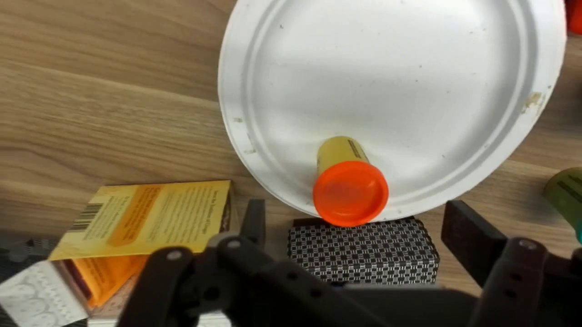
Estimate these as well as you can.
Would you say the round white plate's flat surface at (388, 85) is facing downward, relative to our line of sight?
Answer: Yes
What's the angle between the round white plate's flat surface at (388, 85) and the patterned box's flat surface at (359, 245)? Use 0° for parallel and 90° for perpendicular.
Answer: 90 degrees
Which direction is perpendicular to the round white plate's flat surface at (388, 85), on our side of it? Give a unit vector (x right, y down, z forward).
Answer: x=-0.01, y=0.54, z=-0.84
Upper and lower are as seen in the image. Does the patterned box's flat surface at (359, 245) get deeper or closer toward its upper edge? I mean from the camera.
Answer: Deeper
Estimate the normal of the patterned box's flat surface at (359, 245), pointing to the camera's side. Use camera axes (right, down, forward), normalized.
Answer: x=-0.09, y=-0.84, z=-0.54
